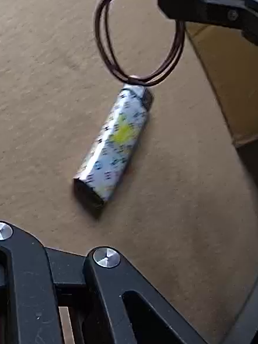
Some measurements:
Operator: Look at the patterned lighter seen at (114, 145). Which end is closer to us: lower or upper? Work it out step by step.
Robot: Ends: upper (139, 85); lower (84, 203)
Axis, lower to upper (right, down, forward): x=0.33, y=-0.77, z=0.55
Result: The lower end.
